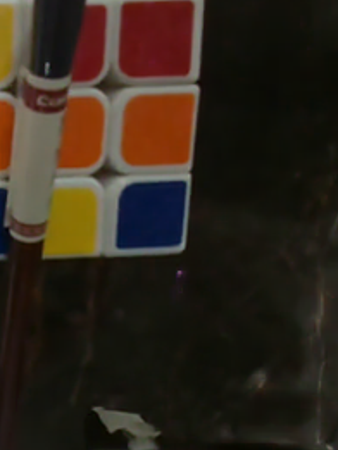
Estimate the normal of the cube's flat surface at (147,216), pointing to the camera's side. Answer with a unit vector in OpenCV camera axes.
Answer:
(0.34, 0.27, -0.90)
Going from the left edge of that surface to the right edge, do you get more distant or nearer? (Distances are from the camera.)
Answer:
More distant
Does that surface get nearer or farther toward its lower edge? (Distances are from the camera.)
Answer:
Farther
